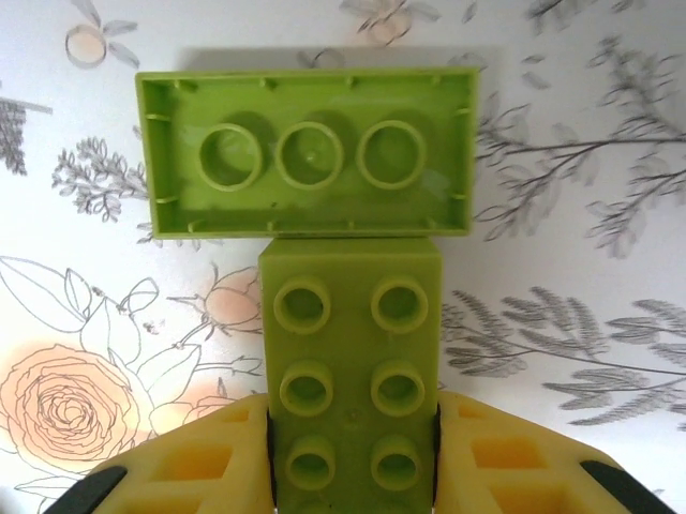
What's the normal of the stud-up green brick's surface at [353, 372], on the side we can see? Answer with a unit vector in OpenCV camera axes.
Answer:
[-0.05, 0.20, -0.98]
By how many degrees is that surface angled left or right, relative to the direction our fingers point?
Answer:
left by 3°
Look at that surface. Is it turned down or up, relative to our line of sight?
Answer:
down
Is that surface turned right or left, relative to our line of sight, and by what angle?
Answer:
left by 2°
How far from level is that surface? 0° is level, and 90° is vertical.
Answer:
2°
